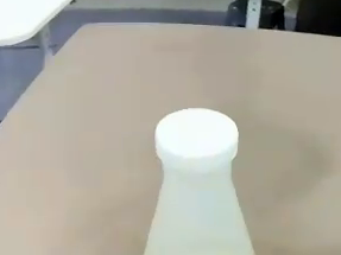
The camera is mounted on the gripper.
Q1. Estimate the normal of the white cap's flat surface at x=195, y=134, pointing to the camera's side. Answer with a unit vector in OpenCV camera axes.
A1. (-0.05, -0.81, -0.59)

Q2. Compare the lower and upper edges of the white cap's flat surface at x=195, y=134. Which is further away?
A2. upper

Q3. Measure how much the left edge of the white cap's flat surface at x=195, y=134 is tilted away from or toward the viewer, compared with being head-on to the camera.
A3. 1 degree away

